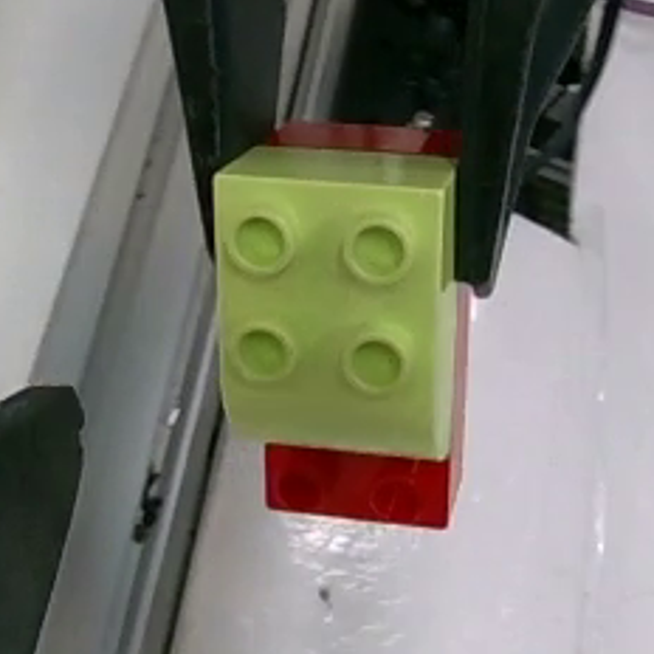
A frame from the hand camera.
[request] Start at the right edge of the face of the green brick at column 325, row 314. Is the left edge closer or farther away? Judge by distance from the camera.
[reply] farther away
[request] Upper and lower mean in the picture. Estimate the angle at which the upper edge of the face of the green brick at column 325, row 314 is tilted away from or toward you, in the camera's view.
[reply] toward me by 20 degrees
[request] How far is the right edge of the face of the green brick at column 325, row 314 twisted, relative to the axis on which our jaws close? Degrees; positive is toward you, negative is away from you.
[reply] 4
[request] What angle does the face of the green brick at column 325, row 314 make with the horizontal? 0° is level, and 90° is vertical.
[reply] 49 degrees
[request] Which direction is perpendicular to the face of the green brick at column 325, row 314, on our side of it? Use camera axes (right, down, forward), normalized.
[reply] x=-0.16, y=0.34, z=-0.93
